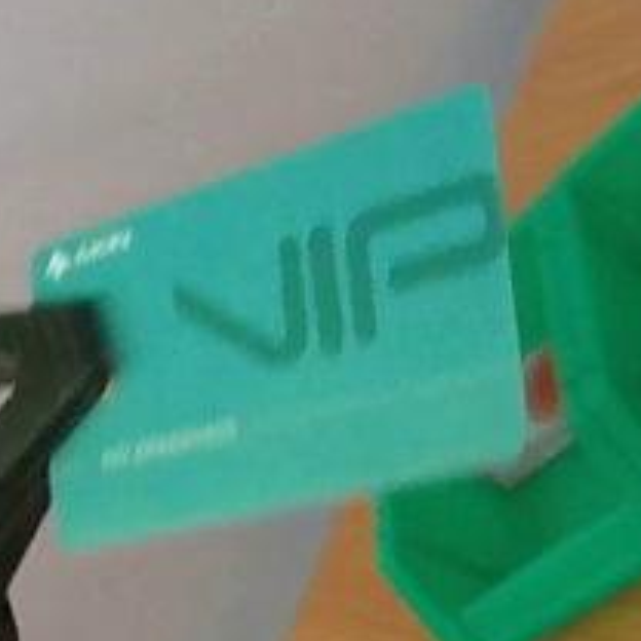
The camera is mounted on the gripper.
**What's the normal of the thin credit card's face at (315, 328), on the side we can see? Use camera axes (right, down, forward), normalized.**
(-0.38, -0.18, -0.91)

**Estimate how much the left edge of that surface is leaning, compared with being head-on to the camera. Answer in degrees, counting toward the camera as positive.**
-23

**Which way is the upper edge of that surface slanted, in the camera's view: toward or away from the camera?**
Away.

